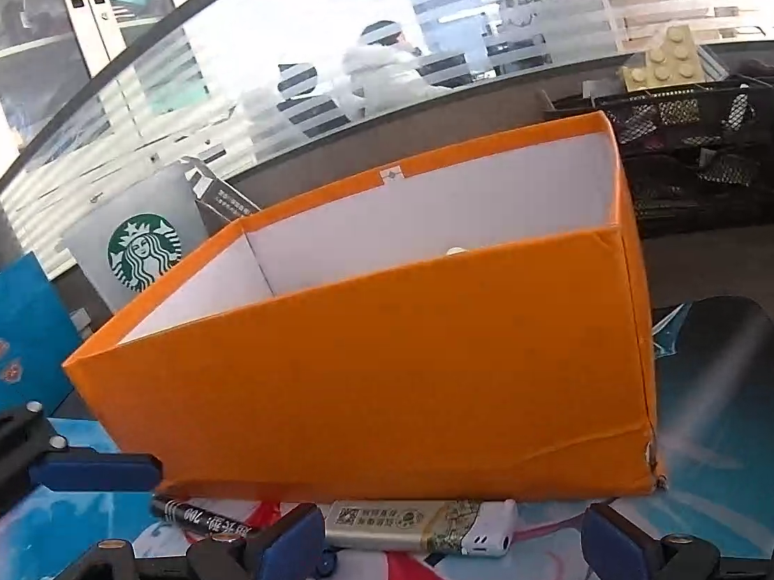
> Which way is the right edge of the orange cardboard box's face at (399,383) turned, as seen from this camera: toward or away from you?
Toward.
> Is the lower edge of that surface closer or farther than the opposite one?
Farther.
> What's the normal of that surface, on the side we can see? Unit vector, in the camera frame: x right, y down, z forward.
(-0.34, 0.45, -0.83)
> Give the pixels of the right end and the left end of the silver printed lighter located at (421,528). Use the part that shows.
(518,530) and (325,524)
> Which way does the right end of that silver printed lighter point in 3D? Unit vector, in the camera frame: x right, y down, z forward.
(0.85, -0.18, -0.49)
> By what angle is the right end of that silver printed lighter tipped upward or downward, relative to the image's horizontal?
Down by 2°.
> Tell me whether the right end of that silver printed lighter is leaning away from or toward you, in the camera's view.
Toward.
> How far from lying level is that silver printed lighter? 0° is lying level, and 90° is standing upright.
1°.
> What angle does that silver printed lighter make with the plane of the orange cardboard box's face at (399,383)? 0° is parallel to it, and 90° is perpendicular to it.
2°.
